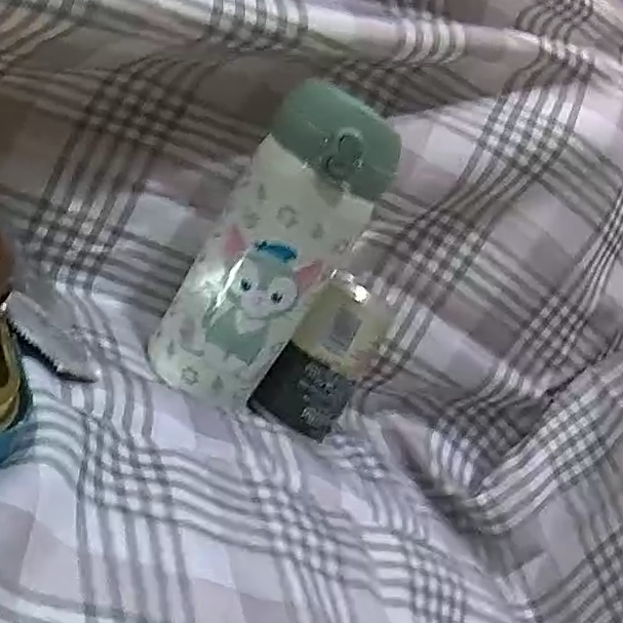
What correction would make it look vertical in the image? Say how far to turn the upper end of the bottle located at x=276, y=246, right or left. turn it left by 31°
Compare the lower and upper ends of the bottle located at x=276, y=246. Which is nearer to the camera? upper
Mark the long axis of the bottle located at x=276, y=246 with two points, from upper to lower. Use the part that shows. x=360, y=101 and x=183, y=394
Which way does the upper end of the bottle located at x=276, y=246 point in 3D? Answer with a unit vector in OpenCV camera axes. x=0.56, y=-0.77, z=-0.31
